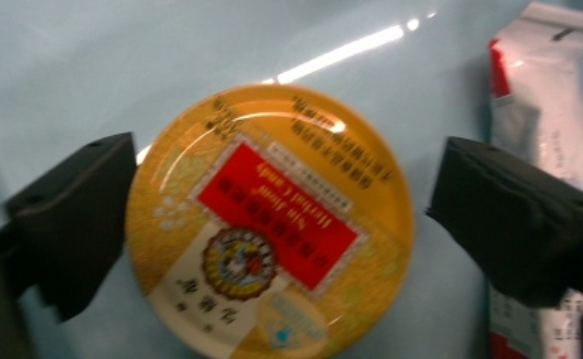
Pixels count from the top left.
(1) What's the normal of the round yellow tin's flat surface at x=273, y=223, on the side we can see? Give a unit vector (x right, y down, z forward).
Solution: [0.12, -0.01, -0.99]
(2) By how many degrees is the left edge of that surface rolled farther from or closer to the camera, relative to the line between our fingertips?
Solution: 2 deg closer
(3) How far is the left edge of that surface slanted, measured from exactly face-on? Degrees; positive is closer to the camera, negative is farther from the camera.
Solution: 3
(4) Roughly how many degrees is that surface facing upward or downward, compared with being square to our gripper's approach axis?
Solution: 18 deg up
